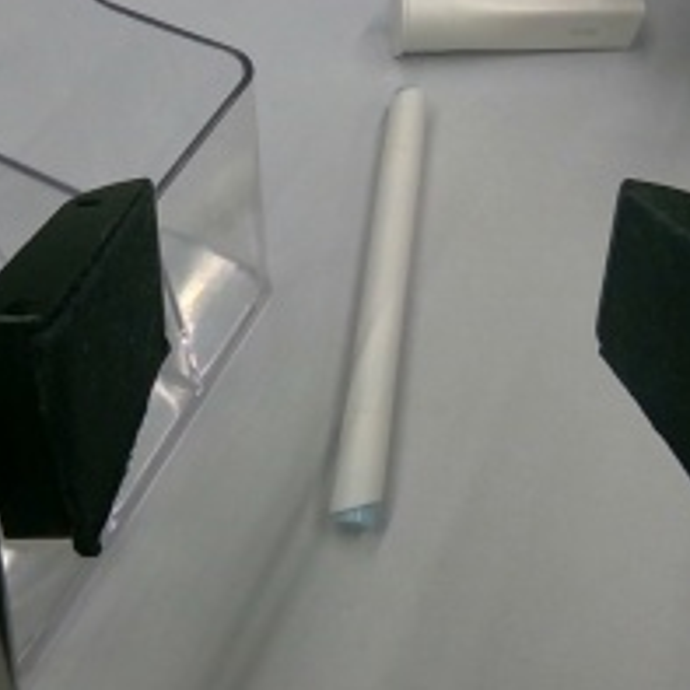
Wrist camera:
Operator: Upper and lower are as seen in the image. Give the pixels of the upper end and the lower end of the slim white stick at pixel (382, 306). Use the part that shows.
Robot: (411, 88) and (352, 527)
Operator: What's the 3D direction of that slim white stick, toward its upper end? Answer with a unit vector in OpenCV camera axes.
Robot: [0.14, -0.89, 0.44]
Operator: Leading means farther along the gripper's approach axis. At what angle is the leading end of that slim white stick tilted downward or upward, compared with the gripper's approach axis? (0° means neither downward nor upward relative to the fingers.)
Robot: up by 41 degrees
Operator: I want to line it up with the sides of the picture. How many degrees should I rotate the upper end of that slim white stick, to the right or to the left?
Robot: turn it left by 8 degrees
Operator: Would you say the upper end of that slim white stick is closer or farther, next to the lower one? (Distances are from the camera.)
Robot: farther
